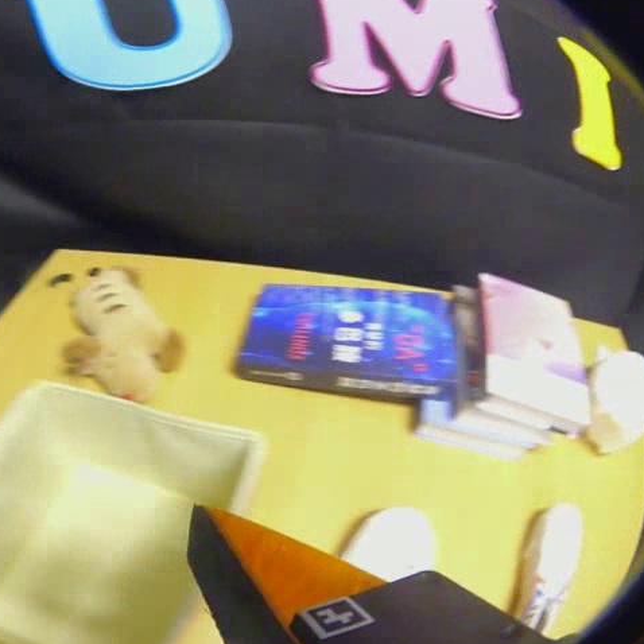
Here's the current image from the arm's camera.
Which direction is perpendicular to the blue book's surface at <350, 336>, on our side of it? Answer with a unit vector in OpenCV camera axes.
[-0.02, -0.74, -0.68]
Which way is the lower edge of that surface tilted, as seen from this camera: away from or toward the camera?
toward
